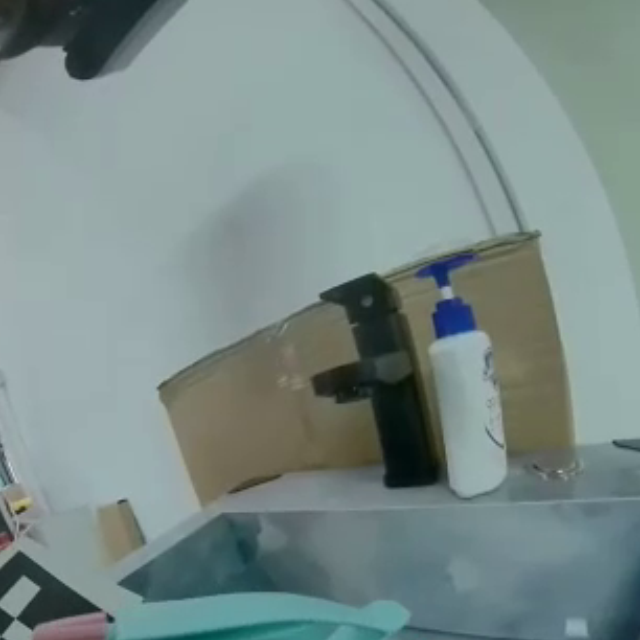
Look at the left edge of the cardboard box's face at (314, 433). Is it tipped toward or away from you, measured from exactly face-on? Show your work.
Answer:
Normal (right, down, forward): x=-0.48, y=-0.09, z=-0.87
Result: away
